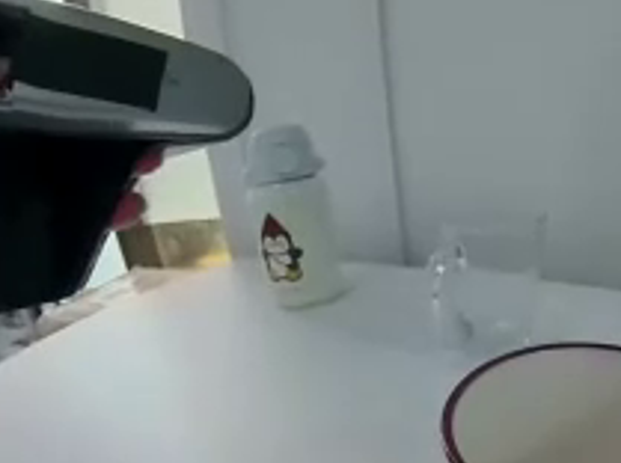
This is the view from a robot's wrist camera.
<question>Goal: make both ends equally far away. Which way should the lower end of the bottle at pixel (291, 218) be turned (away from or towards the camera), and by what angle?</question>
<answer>turn it 2° towards the camera</answer>
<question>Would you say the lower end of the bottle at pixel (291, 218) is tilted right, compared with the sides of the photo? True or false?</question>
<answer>true</answer>
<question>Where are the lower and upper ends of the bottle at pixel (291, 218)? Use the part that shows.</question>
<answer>(312, 304) and (271, 128)</answer>
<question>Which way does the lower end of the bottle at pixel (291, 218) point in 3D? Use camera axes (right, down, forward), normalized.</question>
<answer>[0.22, 0.97, 0.08]</answer>
